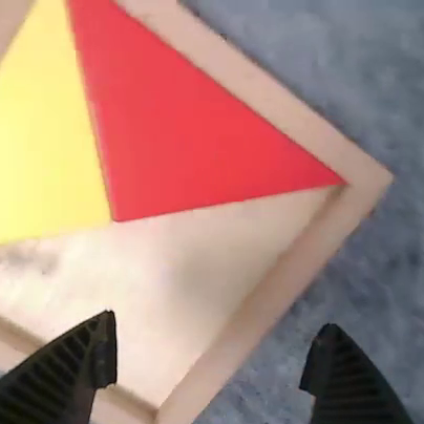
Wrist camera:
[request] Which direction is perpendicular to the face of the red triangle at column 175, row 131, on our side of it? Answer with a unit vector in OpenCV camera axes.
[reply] x=0.17, y=0.22, z=-0.96
